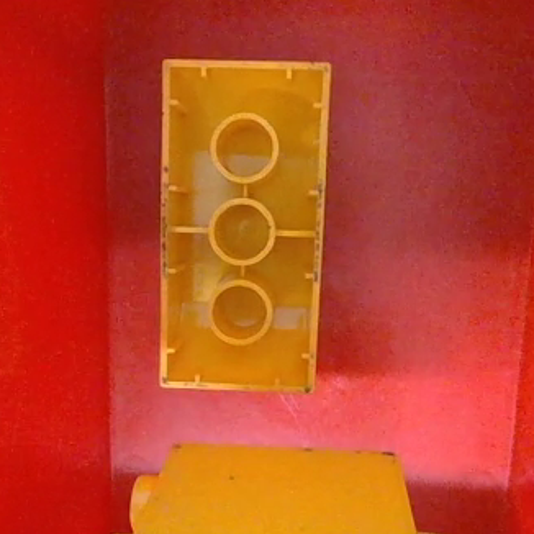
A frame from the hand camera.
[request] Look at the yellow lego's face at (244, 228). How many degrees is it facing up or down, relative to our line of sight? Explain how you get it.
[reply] Normal (right, down, forward): x=-0.04, y=0.07, z=-1.00
Result: 1° down
